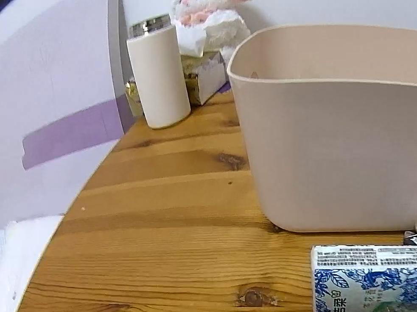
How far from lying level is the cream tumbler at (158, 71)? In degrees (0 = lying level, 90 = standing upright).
87 degrees

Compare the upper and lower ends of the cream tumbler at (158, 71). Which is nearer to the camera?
the upper end

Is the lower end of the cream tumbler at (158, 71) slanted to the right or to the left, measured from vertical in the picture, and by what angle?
10 degrees to the right

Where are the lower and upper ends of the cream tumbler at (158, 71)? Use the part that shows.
(169, 125) and (150, 18)

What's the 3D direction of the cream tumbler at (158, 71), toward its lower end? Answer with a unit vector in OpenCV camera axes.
[0.20, 0.83, 0.52]

